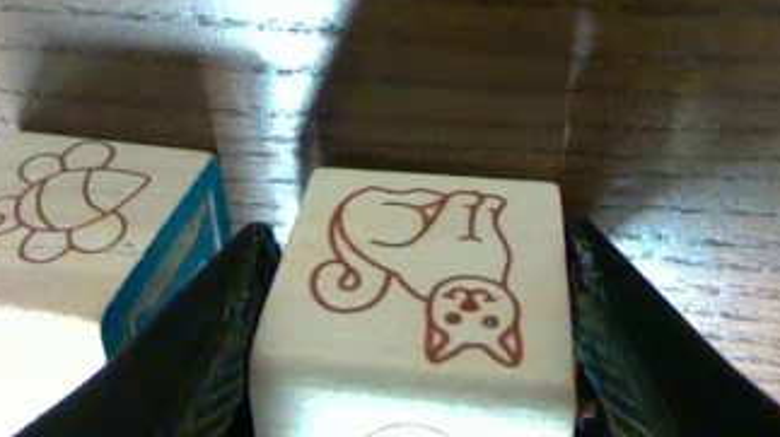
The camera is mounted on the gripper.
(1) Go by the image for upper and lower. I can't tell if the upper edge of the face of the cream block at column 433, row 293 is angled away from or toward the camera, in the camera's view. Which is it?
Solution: away
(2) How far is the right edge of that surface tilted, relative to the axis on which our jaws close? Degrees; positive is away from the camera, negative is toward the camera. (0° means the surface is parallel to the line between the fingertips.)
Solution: -1
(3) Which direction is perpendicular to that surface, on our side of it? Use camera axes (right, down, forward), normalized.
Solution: x=-0.02, y=-0.76, z=-0.65
